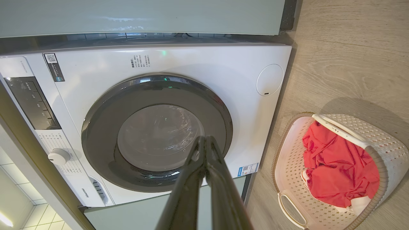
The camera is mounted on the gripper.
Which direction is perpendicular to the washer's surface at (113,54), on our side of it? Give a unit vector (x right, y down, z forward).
x=0.26, y=0.47, z=-0.84

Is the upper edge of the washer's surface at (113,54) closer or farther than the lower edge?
closer

